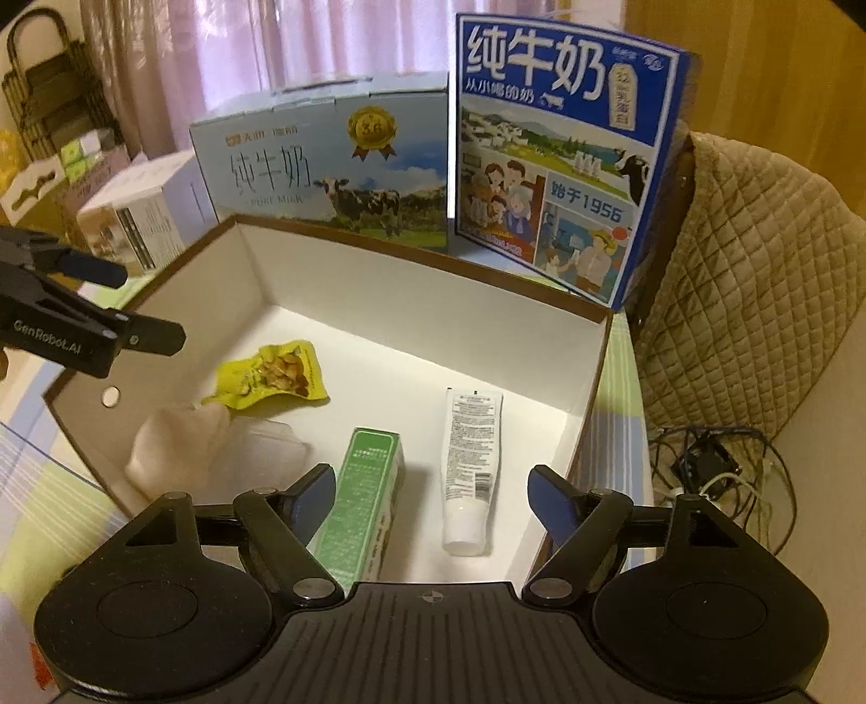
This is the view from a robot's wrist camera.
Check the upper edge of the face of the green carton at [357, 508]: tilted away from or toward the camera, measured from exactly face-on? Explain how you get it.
Normal (right, down, forward): [-0.03, -0.67, -0.74]
Result: Away from the camera.

